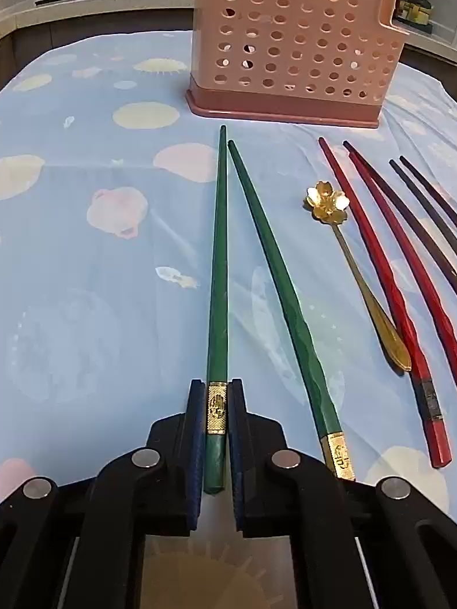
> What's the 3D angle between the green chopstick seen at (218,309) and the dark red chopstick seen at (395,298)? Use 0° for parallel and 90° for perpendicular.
4 deg
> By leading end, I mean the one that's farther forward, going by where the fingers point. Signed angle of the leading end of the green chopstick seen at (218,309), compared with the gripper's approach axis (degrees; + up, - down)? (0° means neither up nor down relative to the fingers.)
38
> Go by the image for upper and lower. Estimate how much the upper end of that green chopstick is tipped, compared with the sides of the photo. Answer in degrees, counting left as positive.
-1
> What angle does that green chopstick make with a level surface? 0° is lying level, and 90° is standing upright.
1 deg
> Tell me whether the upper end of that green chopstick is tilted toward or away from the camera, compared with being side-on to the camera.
away from the camera
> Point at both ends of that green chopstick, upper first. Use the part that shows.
(222,125) and (214,494)
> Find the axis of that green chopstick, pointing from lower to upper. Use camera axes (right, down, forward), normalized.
[0.00, -0.81, 0.58]
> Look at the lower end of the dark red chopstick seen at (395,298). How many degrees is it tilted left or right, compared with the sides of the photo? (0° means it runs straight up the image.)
right by 21 deg
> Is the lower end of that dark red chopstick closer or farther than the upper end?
closer
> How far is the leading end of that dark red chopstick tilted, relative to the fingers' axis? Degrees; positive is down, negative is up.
-39
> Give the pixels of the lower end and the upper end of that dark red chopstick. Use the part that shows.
(443,466) and (320,138)
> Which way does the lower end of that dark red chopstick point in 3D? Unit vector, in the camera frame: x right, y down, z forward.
[0.06, 0.82, -0.57]
